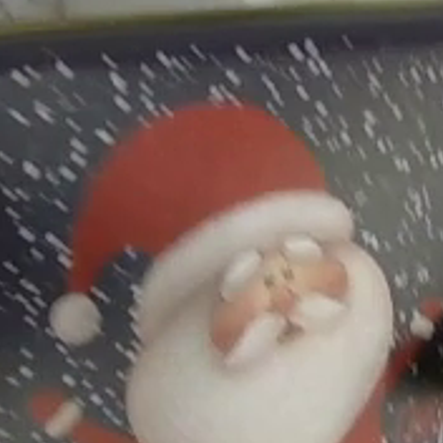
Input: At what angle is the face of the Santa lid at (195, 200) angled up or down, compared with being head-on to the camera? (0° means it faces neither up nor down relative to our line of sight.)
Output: Down by 12°.
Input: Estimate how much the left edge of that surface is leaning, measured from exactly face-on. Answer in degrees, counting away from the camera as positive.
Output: -30
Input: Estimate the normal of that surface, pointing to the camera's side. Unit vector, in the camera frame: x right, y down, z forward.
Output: [0.52, 0.20, -0.83]
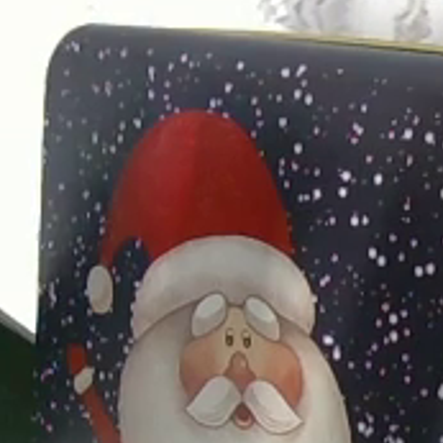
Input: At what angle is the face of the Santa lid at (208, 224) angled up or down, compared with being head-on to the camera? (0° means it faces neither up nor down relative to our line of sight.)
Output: Up by 4°.
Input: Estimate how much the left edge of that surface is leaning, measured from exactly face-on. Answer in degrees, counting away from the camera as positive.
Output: 55
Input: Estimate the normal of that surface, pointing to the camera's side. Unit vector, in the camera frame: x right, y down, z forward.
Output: [-0.81, -0.05, -0.58]
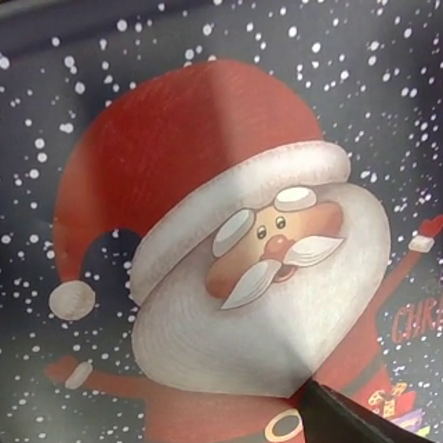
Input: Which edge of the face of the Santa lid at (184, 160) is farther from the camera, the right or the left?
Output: Right.
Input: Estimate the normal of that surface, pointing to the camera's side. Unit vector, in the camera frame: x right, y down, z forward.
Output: [0.46, 0.43, -0.78]
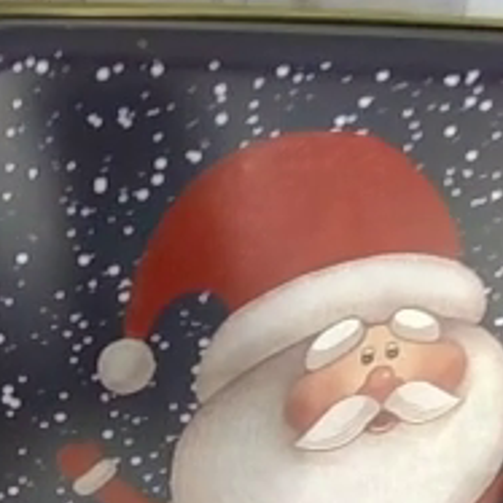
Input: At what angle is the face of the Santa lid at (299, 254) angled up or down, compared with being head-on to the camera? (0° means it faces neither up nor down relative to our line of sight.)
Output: Down by 21°.
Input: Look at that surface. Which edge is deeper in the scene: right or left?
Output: Right.
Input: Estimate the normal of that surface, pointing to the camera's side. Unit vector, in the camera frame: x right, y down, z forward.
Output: [0.46, 0.31, -0.83]
